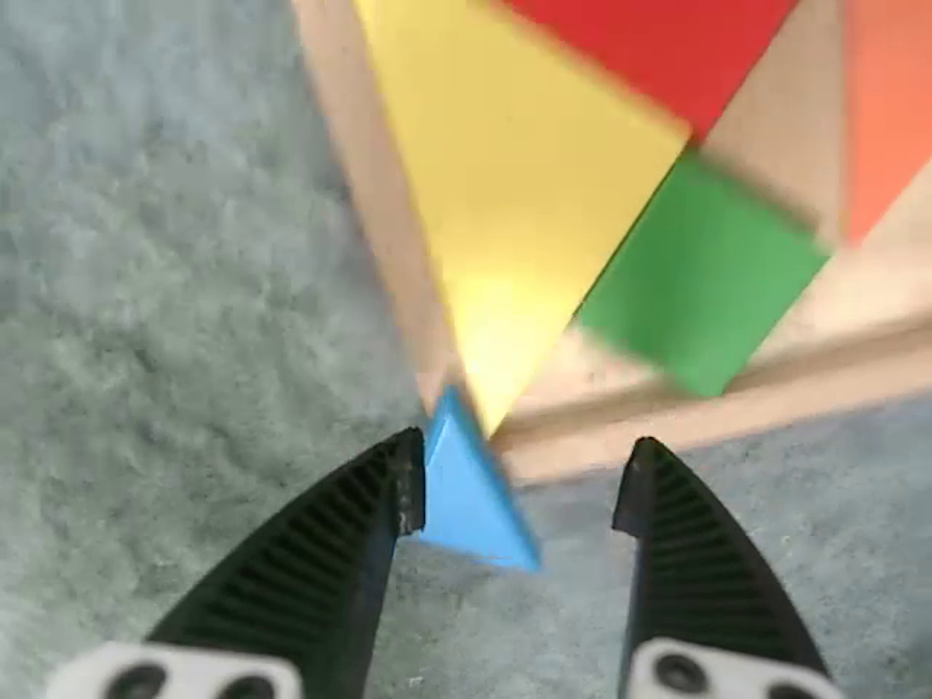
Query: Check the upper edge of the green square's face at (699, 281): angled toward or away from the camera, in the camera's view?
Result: toward
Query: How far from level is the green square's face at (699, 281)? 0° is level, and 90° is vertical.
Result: 3°
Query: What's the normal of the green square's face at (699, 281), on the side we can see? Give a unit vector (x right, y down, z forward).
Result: (-0.07, 0.44, -0.89)
